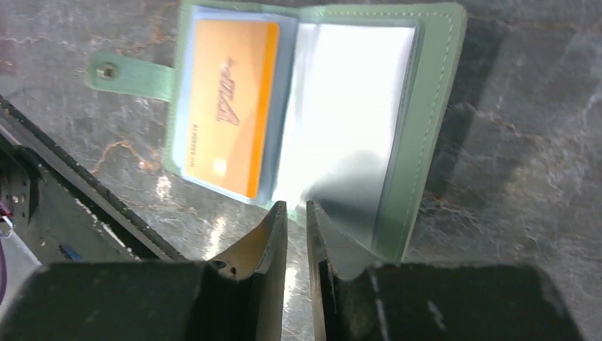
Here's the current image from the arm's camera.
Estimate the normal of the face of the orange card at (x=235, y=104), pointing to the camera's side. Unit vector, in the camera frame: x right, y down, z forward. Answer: x=-0.47, y=0.15, z=-0.87
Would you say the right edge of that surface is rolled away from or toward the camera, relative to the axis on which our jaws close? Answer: Toward
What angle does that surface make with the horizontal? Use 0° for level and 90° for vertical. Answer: 2 degrees
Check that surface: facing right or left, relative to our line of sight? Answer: Left
